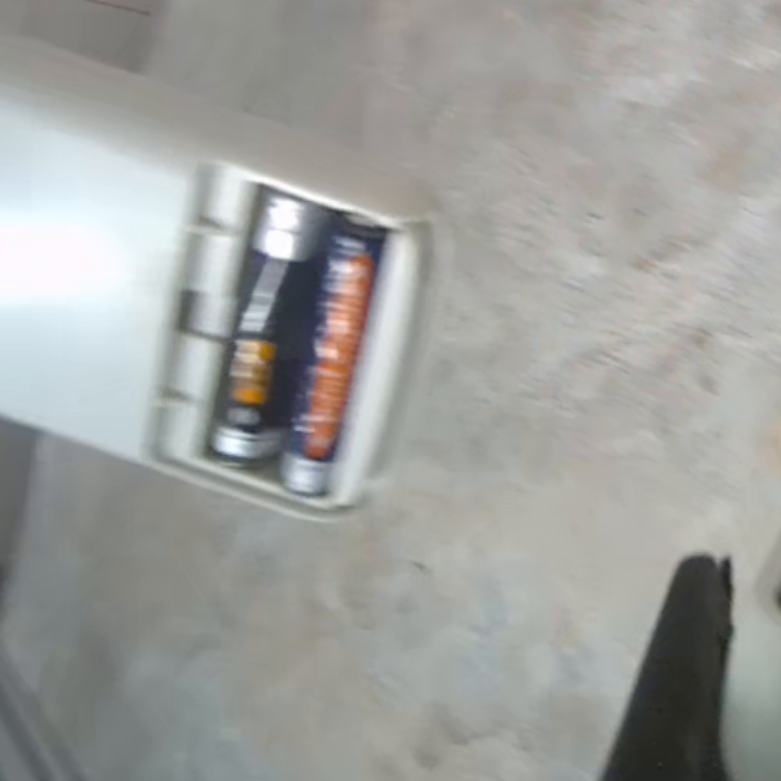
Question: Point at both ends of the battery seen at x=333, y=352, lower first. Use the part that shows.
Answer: x=302, y=496 and x=363, y=218

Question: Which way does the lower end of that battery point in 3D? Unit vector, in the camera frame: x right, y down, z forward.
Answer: x=-0.16, y=0.83, z=0.54

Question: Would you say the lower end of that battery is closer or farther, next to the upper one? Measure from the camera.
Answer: farther

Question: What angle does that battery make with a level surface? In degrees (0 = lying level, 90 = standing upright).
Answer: 10 deg

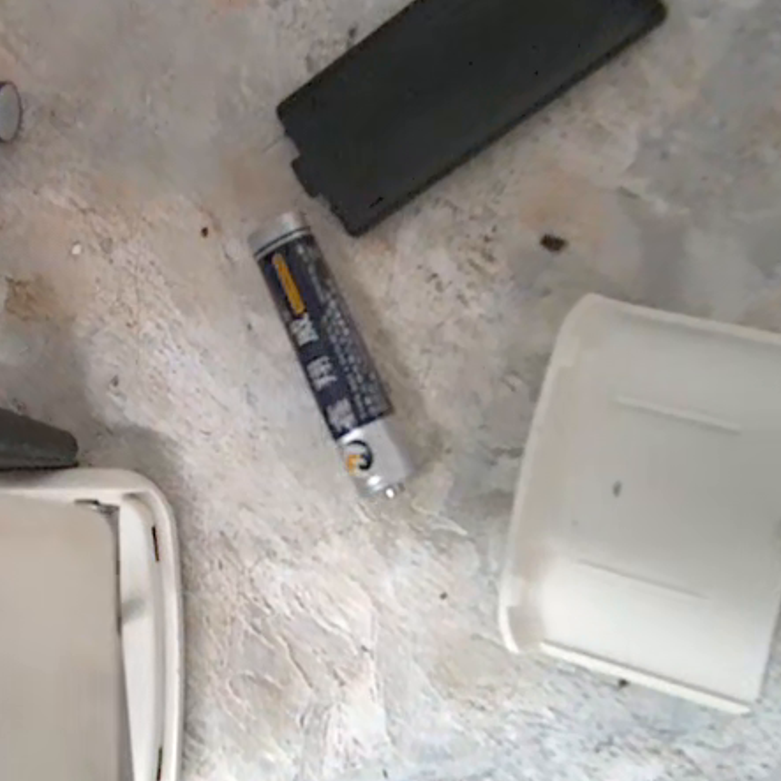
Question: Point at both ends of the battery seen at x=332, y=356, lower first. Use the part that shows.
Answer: x=390, y=496 and x=275, y=220

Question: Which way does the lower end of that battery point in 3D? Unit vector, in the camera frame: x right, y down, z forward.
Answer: x=0.40, y=0.91, z=-0.08

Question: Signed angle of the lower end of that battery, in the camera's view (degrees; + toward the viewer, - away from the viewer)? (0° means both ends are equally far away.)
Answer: 7

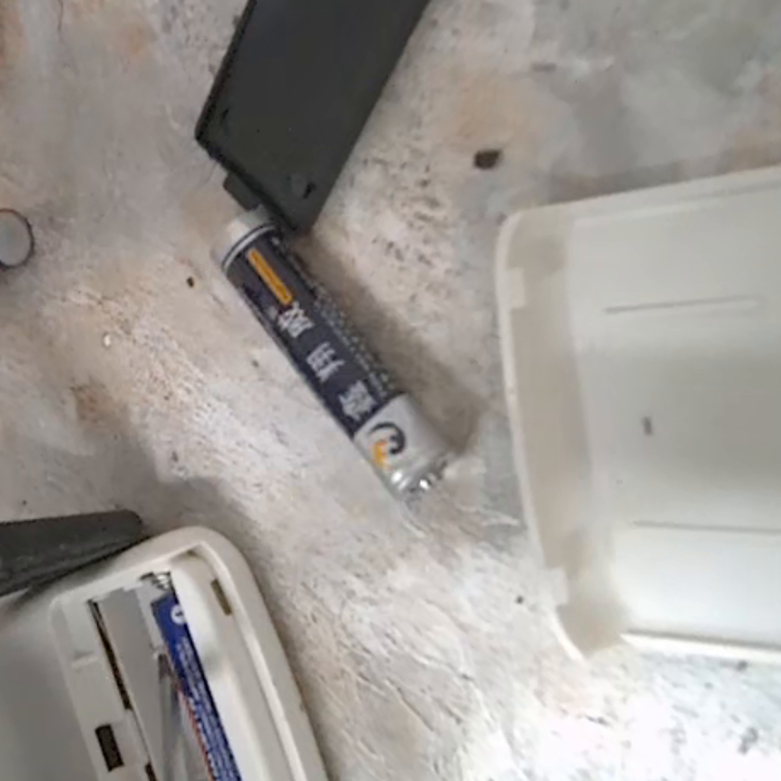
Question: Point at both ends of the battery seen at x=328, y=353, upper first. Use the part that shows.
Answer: x=228, y=226 and x=430, y=484

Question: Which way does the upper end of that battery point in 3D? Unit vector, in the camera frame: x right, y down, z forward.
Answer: x=-0.64, y=-0.76, z=0.09

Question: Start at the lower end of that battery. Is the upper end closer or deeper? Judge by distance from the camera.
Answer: deeper

